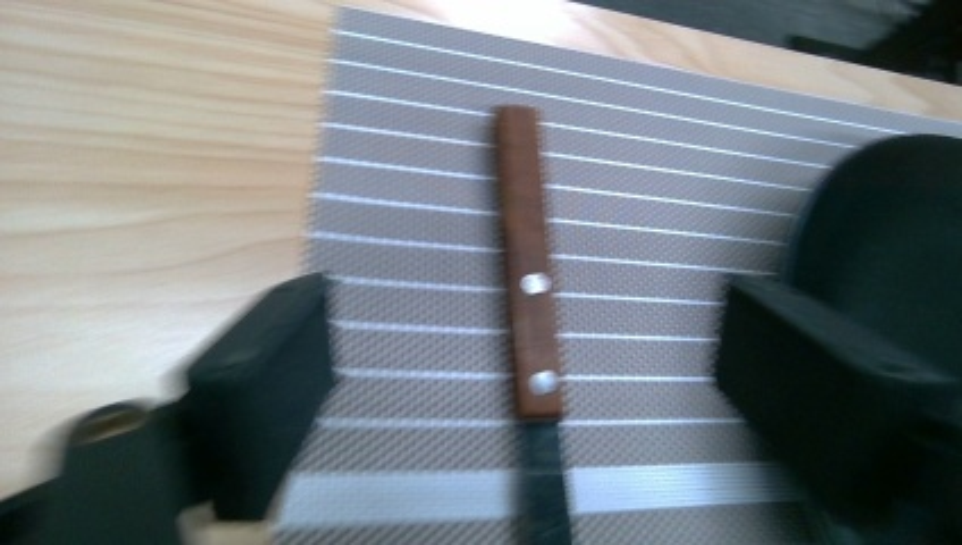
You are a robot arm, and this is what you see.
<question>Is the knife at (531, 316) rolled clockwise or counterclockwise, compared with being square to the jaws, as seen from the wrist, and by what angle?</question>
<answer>Counterclockwise by 3 degrees</answer>
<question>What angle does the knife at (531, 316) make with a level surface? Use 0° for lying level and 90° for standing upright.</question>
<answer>2 degrees</answer>
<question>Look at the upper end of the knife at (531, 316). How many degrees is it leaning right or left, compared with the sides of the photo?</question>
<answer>Left by 5 degrees</answer>
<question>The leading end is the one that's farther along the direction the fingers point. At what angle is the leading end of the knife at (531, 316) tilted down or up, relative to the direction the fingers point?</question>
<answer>Up by 54 degrees</answer>
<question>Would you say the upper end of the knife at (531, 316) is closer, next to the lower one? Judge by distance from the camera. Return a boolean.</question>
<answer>False</answer>
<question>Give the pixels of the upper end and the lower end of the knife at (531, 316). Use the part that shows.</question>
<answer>(513, 106) and (549, 544)</answer>
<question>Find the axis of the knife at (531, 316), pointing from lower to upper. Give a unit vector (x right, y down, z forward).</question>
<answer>x=-0.05, y=-0.95, z=0.32</answer>
